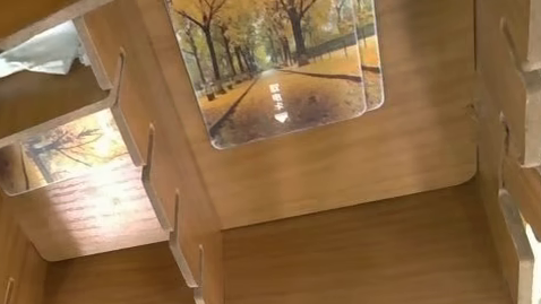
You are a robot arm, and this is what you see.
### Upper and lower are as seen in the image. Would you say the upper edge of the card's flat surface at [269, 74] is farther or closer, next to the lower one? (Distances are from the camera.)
closer

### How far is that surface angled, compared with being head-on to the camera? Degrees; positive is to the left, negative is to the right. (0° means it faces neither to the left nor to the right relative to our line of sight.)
3

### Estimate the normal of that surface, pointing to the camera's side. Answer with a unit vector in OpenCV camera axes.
(-0.05, 0.49, -0.87)

